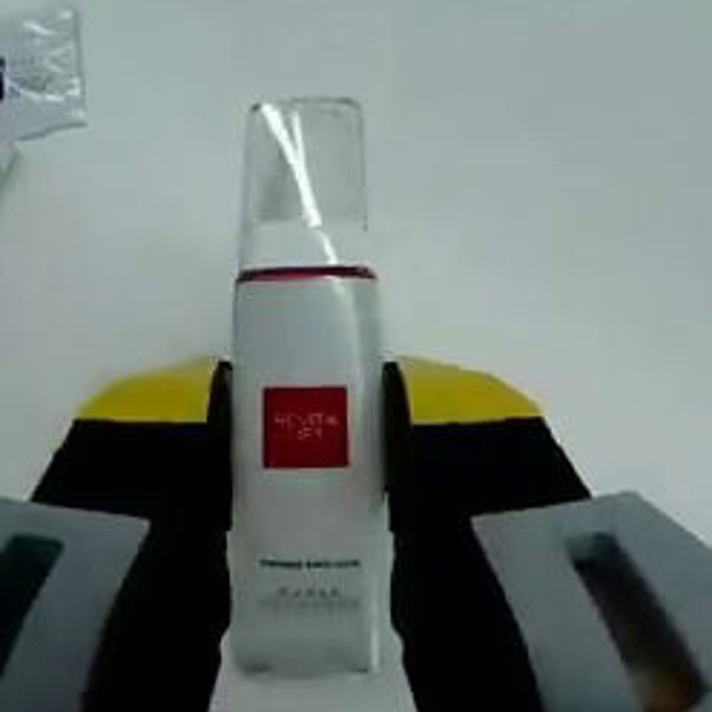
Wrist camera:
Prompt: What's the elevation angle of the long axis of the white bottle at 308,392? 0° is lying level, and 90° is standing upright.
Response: 1 degree

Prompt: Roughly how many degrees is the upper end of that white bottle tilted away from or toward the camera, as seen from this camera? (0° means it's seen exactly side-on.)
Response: away from the camera by 8 degrees

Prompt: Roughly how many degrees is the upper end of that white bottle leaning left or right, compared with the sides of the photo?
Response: 0 degrees

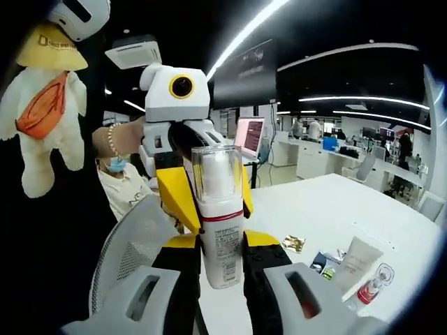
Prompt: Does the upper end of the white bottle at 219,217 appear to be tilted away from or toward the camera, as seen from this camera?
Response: toward the camera

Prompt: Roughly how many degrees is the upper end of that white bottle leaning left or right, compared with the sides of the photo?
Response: left by 4 degrees

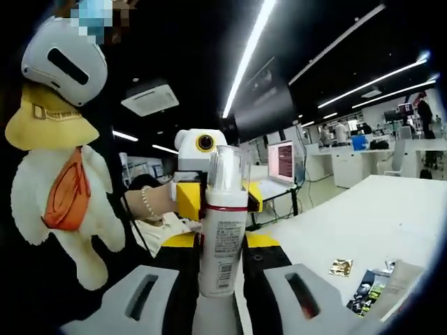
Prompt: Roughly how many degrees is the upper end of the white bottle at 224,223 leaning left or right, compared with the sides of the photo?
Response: right by 7 degrees

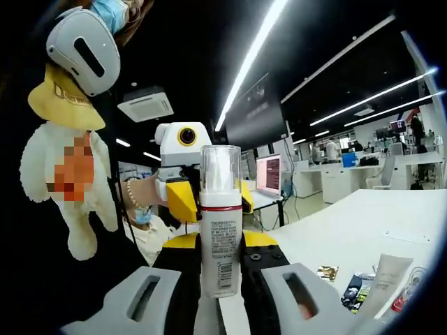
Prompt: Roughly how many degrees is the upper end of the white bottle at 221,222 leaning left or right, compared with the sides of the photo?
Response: 0 degrees

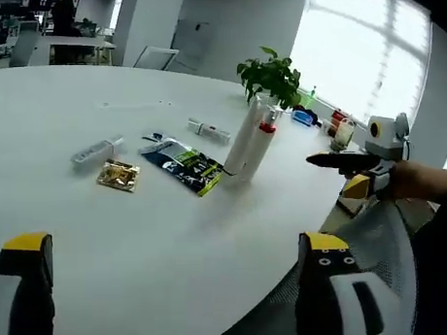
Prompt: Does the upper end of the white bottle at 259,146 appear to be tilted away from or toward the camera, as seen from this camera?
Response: toward the camera

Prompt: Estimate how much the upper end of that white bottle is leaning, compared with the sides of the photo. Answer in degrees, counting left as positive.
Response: -22

